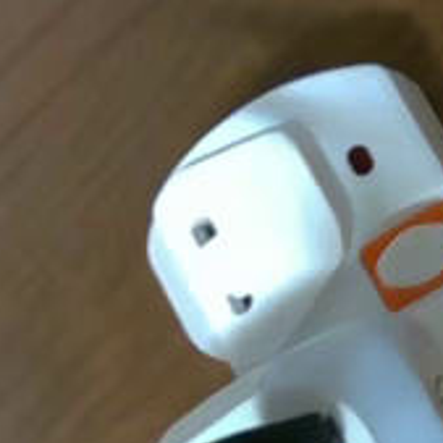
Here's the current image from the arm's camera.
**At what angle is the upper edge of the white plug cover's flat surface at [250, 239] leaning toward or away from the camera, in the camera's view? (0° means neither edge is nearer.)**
0°

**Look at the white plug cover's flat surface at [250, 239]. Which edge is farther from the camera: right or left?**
the left edge

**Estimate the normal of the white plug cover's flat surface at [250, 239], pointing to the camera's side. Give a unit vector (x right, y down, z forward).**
[-0.63, -0.02, -0.78]

